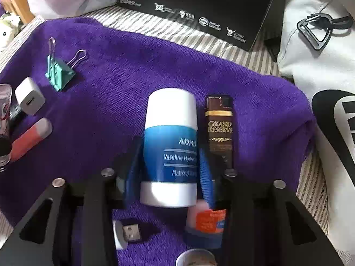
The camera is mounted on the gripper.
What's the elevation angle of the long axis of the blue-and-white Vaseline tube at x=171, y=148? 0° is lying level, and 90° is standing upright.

1°.

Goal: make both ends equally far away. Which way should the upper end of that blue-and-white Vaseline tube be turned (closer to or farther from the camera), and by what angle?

Turn it 14° closer to the camera.

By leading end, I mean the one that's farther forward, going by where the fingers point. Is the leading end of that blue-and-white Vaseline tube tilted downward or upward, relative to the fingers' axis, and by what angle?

46° up.

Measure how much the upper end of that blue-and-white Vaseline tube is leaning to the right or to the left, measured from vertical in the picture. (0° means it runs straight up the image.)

3° right.

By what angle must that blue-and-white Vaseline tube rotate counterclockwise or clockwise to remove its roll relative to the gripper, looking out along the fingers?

Turn it 4° CCW.

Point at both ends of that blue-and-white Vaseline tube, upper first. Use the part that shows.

x=173, y=88 and x=167, y=208

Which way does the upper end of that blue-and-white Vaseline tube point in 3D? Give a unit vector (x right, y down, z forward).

(0.03, -0.95, 0.30)

